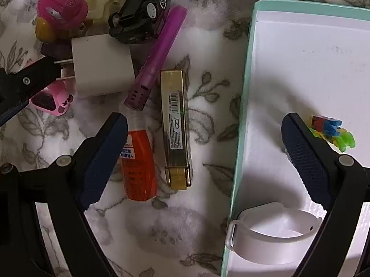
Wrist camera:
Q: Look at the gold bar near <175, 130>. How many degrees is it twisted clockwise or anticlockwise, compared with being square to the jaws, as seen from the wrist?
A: 4 degrees anticlockwise
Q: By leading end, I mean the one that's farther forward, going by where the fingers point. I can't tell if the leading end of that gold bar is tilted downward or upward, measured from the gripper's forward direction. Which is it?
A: upward
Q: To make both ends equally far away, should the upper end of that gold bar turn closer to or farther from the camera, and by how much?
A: turn it 6 degrees farther from the camera
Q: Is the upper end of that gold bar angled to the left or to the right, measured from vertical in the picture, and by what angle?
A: 4 degrees to the left
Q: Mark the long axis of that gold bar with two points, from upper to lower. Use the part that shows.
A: <172, 70> and <180, 190>
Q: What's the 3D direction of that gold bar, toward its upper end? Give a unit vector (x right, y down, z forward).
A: (-0.06, -0.99, -0.14)
